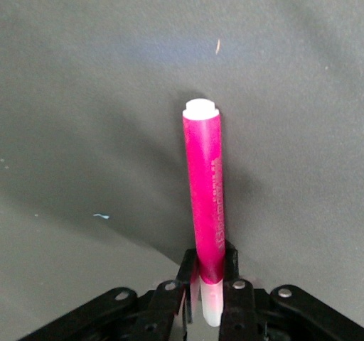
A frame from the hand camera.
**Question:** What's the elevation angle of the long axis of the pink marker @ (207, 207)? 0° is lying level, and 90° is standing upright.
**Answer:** 3 degrees

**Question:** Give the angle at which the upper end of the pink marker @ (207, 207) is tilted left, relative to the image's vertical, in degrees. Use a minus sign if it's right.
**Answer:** 4

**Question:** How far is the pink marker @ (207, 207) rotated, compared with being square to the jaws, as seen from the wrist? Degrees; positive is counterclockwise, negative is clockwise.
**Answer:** 0

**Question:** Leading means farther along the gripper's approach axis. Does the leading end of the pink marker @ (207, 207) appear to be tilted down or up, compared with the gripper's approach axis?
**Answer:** down

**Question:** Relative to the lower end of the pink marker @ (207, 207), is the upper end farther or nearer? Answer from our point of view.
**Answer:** nearer

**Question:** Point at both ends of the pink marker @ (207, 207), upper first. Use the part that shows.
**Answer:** (199, 98) and (216, 326)

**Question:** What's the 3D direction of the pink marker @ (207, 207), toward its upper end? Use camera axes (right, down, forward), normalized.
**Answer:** x=-0.10, y=-0.89, z=-0.45

